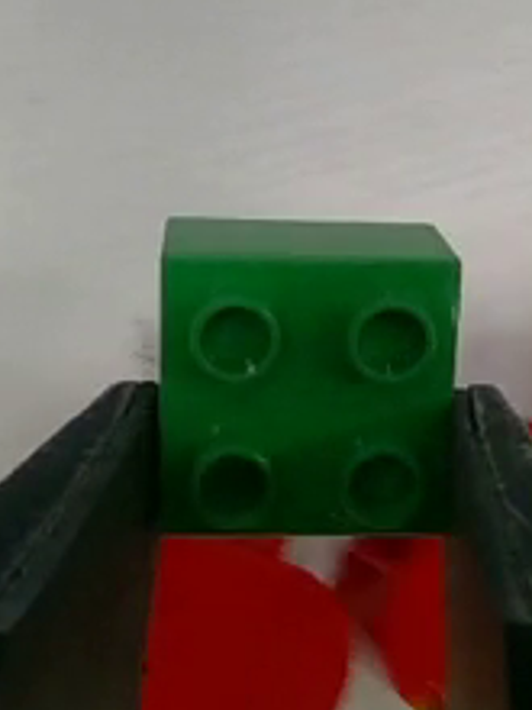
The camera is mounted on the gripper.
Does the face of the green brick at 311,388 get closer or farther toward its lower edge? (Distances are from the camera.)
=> Farther
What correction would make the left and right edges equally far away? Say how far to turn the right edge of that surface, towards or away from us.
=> Turn it towards us by 3 degrees
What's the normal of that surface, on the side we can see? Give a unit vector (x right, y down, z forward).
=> [0.02, 0.27, -0.96]
